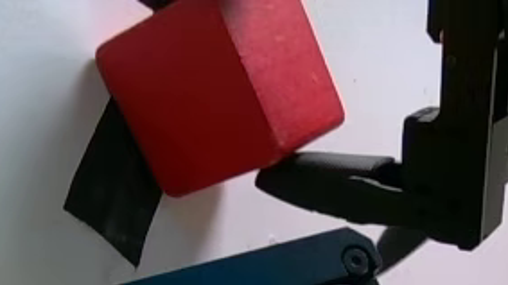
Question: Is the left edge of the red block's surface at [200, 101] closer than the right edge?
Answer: no

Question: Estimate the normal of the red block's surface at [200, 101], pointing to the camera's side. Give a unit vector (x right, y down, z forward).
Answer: x=-0.47, y=0.34, z=-0.81

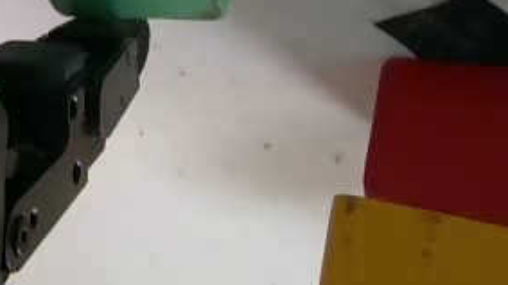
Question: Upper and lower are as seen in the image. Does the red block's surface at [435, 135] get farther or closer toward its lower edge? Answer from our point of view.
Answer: closer

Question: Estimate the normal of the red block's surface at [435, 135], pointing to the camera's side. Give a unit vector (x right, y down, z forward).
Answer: x=-0.19, y=-0.53, z=-0.83

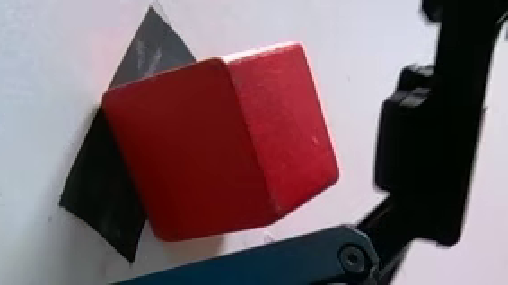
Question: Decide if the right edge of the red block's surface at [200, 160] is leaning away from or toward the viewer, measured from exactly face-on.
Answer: toward

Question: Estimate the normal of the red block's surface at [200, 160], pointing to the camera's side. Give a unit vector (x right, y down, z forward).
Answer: x=-0.50, y=0.20, z=-0.84

